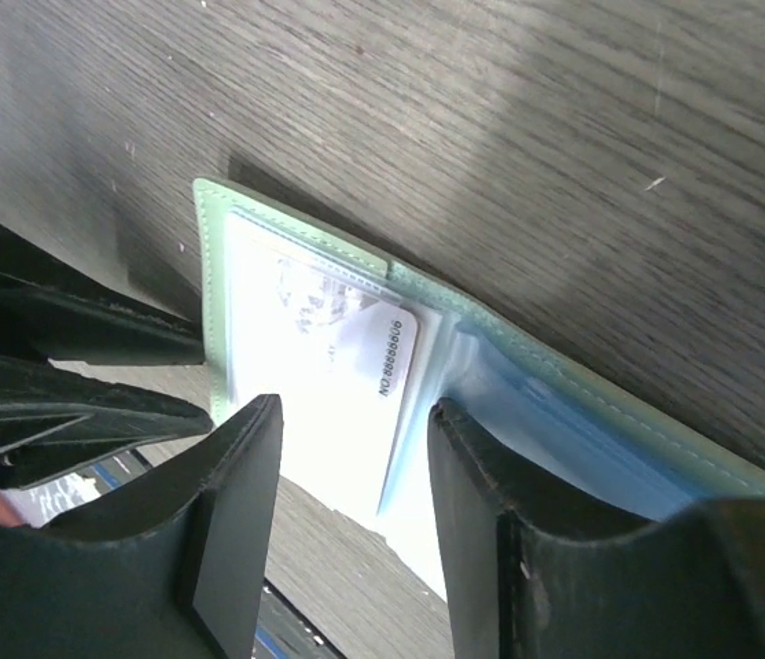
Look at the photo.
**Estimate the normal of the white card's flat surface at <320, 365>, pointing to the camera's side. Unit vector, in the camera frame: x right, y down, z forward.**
[-0.54, 0.47, -0.70]

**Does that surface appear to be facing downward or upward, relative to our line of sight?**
Down

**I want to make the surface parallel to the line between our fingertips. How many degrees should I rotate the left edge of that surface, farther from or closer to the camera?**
Turn it closer to the camera by 34 degrees

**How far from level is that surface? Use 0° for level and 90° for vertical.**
3 degrees

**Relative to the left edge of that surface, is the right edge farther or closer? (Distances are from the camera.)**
Closer

